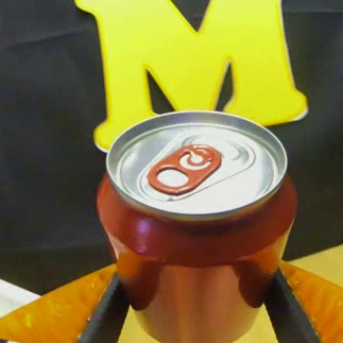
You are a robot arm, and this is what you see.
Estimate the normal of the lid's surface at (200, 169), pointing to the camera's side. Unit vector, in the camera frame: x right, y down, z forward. x=-0.06, y=-0.67, z=-0.74
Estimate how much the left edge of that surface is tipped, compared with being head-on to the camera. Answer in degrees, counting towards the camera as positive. 0
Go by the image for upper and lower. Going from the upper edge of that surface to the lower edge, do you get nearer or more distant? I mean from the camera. nearer
